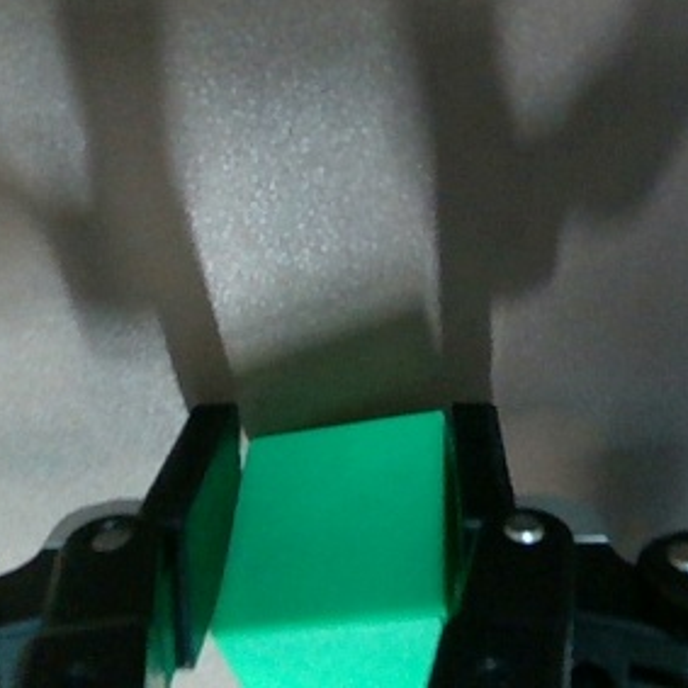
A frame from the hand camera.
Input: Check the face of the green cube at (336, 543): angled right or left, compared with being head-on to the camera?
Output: left
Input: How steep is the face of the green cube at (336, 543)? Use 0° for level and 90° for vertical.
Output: 77°
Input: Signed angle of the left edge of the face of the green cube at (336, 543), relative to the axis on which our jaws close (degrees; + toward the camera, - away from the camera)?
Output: -8
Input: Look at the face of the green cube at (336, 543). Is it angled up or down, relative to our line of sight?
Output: up
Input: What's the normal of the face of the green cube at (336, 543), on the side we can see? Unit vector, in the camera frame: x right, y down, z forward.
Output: x=-0.18, y=-0.82, z=-0.55
